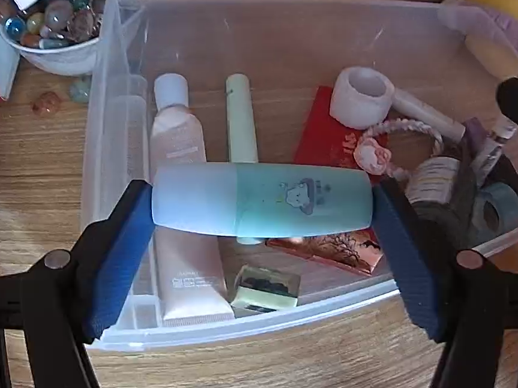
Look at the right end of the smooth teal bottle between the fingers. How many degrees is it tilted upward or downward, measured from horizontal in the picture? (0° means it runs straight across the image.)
1 degree down
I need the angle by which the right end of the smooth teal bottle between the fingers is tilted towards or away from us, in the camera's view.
3 degrees away
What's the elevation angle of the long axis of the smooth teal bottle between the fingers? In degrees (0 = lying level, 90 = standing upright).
5 degrees
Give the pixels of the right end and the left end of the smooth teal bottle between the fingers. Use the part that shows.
(372, 199) and (151, 196)
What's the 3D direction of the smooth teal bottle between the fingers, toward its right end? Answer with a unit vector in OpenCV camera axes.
x=1.00, y=0.02, z=0.03
